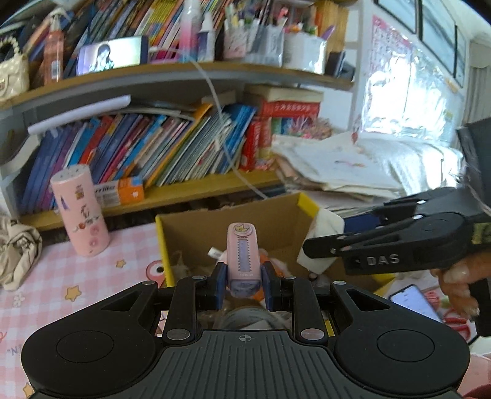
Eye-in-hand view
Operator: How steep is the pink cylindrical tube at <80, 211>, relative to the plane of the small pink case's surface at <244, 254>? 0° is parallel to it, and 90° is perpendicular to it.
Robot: 88°
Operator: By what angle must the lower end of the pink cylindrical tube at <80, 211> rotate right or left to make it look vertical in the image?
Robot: Turn it 18° left
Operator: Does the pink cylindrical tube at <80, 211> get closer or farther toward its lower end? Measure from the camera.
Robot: Farther
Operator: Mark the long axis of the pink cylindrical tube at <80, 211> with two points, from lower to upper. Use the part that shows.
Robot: <97, 255> and <67, 167>
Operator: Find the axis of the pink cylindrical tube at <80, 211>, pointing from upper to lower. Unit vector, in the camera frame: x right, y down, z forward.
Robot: [-0.03, 0.88, 0.47]
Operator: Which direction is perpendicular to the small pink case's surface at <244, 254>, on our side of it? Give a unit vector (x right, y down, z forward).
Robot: [0.03, -0.86, -0.51]
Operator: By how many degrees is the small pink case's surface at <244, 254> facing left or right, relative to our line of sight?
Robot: 2° right
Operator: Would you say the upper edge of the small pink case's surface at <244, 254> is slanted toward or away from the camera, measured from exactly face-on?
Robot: Away
